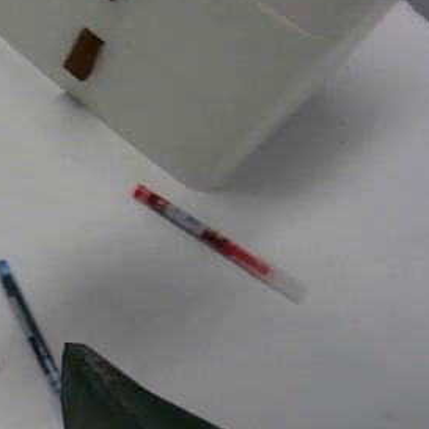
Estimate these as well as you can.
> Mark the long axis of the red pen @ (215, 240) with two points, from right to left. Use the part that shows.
(303, 296) and (135, 189)
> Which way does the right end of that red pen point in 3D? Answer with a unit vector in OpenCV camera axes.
(0.82, 0.56, 0.13)
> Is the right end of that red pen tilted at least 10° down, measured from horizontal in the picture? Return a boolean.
True
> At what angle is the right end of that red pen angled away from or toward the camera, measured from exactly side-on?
Away by 9°.
